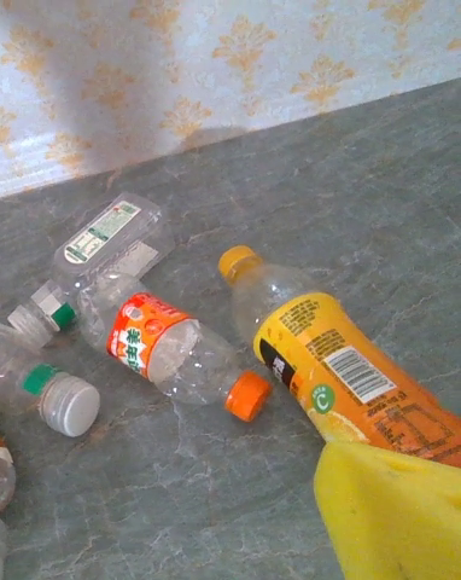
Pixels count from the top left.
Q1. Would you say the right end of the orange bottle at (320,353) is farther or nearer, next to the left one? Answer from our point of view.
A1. nearer

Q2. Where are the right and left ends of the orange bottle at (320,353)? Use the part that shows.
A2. (447,475) and (221,256)

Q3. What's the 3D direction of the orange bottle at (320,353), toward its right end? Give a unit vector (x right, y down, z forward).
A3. (0.53, 0.57, -0.62)

